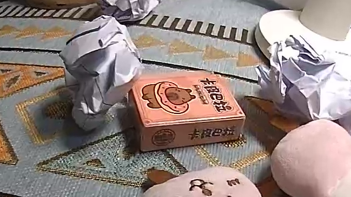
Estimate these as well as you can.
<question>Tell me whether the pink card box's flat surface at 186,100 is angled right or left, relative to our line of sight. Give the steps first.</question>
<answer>Normal (right, down, forward): x=0.12, y=-0.79, z=-0.61
Result: right</answer>
